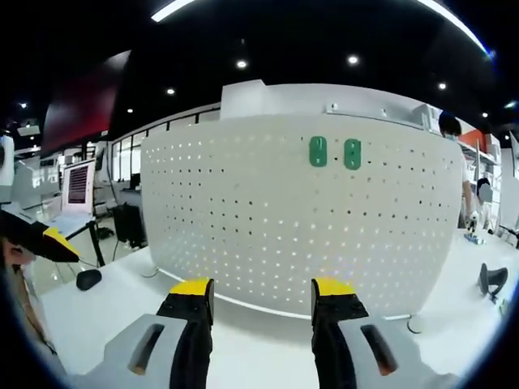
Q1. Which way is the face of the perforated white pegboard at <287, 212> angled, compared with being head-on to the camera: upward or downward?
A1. downward

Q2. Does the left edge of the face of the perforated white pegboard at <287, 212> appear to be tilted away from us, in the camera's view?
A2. yes

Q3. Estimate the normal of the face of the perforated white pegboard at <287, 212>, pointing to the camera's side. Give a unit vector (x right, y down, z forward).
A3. (-0.33, 0.14, -0.93)

